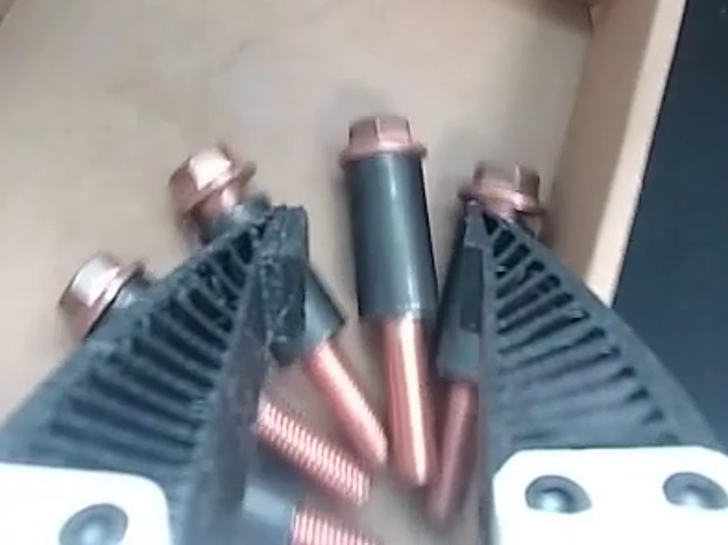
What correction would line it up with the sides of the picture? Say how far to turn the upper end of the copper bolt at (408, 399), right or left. turn it 5° right
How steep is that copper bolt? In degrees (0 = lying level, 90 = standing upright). 0°
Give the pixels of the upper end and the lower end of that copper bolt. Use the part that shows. (401, 318) and (417, 485)
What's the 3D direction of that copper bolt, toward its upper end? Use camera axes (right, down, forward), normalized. [-0.09, -0.99, 0.10]
